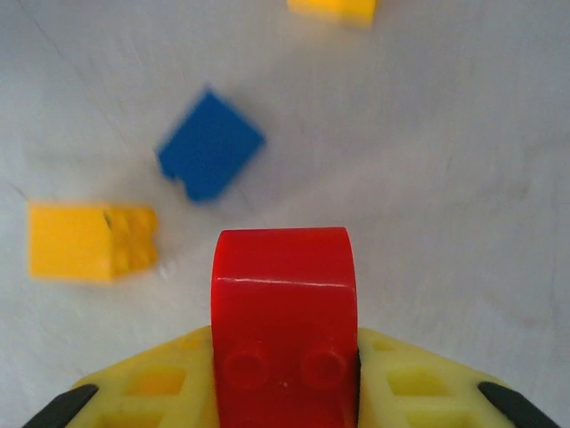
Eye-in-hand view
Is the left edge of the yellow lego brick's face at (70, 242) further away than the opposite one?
yes
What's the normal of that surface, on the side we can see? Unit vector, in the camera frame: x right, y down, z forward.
x=-0.16, y=0.01, z=-0.99
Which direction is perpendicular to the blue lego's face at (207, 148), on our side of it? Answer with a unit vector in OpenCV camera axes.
x=-0.15, y=0.01, z=-0.99
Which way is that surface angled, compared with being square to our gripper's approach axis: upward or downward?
up
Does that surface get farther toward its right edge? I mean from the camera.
no
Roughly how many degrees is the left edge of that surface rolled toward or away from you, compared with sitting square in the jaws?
away by 9°
